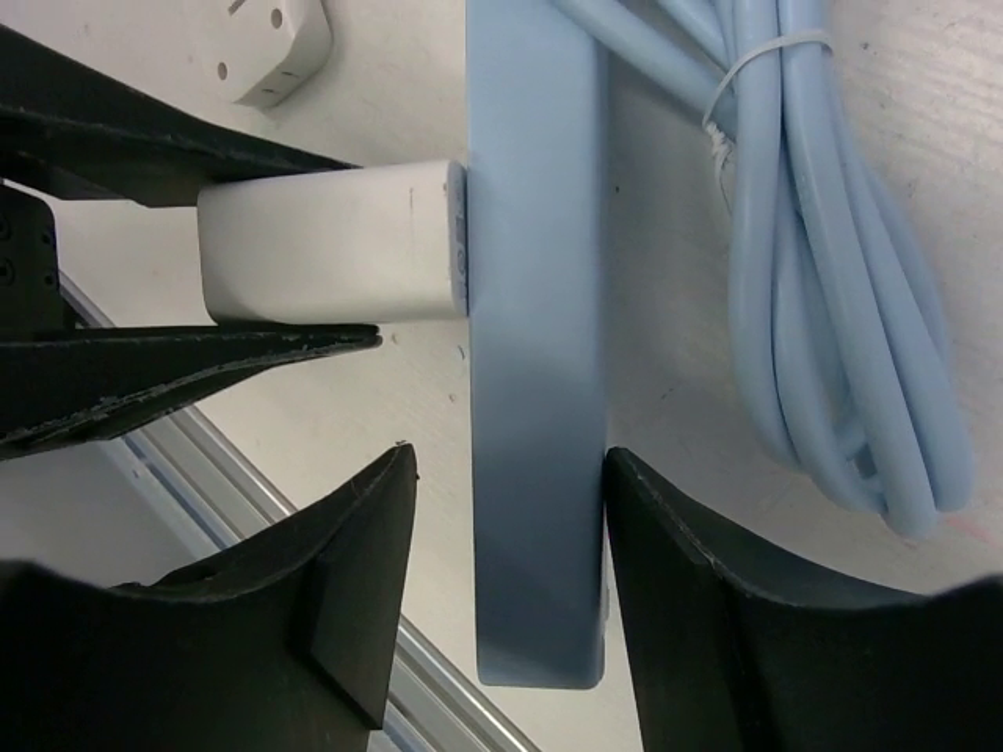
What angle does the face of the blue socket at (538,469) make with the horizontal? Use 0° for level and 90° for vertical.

27°

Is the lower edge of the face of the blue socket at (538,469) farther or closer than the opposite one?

Farther

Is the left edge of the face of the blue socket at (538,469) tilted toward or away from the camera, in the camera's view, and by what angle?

7° away

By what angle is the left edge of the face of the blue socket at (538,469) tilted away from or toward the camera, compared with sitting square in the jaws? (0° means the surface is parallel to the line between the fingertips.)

9° away

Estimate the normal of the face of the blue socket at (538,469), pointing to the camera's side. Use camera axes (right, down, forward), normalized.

(-0.18, 0.14, -0.97)

